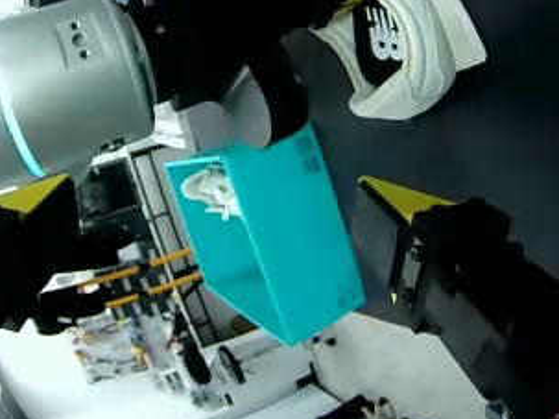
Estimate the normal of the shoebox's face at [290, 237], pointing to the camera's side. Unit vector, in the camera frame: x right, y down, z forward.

[0.49, 0.07, -0.87]

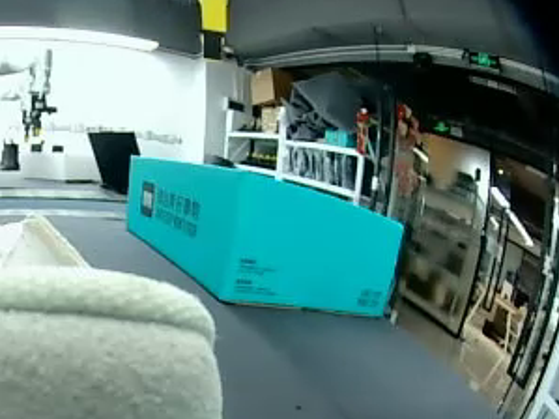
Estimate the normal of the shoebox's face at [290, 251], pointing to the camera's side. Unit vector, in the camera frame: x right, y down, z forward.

[0.60, 0.18, -0.78]

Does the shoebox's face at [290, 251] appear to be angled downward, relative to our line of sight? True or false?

true

